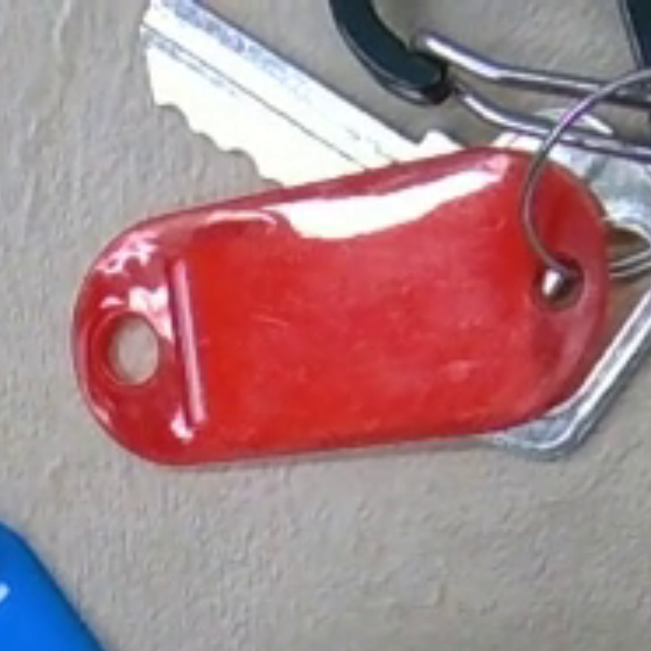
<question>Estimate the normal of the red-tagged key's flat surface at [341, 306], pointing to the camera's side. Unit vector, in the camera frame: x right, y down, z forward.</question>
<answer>[-0.38, -0.02, -0.93]</answer>
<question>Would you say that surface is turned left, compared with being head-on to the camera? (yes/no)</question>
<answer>yes</answer>
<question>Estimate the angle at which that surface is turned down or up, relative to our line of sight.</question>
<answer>up by 2 degrees</answer>
